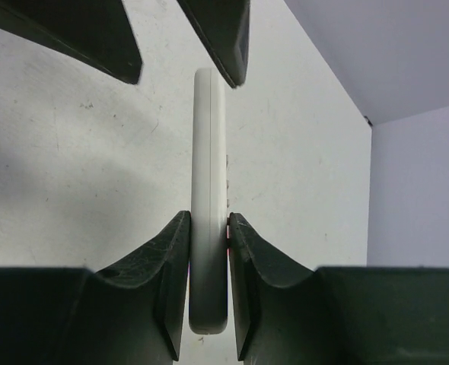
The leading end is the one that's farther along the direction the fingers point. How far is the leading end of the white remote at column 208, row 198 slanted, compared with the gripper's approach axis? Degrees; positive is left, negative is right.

1

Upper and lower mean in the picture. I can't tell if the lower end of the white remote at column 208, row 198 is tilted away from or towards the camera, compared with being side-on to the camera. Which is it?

towards the camera

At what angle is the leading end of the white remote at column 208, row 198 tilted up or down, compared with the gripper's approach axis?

up by 21 degrees

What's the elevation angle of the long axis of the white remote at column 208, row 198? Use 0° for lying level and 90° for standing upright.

6 degrees

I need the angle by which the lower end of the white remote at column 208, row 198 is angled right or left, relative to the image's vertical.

right by 1 degree

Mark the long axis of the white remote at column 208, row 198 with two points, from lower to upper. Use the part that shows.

column 209, row 334 and column 206, row 68

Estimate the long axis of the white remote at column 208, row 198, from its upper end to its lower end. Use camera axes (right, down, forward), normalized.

x=0.03, y=0.94, z=-0.33

